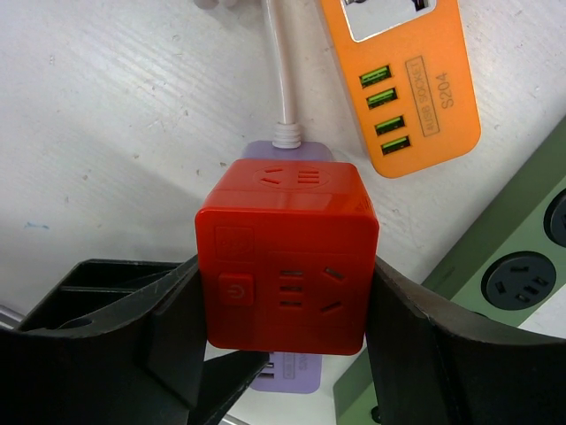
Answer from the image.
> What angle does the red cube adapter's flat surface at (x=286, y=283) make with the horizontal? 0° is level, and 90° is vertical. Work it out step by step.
Normal (right, down, forward): [-0.07, 0.40, -0.91]
Up: [-0.08, 0.42, -0.91]
Result: 1 degree
